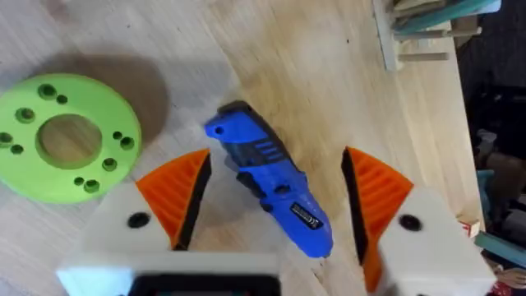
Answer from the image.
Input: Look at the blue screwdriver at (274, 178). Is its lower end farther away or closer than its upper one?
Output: farther away
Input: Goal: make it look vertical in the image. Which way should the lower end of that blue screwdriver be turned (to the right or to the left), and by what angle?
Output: turn it to the left by 35 deg
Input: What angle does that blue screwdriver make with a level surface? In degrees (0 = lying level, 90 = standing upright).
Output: 8 deg
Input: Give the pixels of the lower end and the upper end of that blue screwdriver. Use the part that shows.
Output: (329, 256) and (223, 105)
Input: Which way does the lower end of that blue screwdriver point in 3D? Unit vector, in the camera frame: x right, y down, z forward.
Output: [0.53, 0.77, 0.36]
